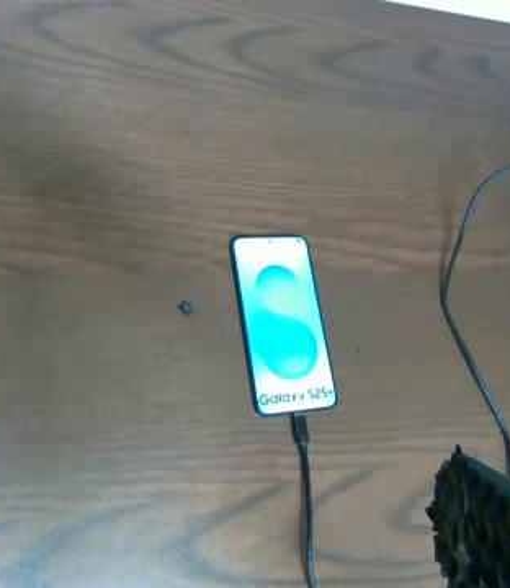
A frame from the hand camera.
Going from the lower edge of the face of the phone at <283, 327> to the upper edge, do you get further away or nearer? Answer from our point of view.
Further away
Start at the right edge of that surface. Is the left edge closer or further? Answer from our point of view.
Closer
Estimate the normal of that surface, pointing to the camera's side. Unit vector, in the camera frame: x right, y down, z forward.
[0.35, -0.28, -0.89]
